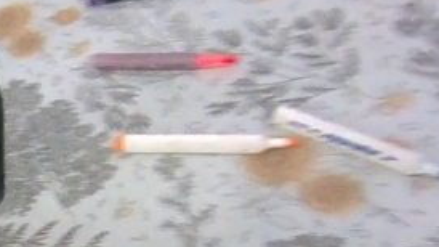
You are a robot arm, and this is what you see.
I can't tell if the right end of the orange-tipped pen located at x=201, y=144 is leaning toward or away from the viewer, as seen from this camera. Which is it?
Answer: Toward.
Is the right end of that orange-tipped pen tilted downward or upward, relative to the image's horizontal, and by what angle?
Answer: 0°.
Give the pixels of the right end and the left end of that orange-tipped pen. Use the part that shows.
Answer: x=299, y=143 and x=113, y=144
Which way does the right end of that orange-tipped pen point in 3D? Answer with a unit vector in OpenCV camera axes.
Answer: x=0.99, y=0.06, z=-0.15
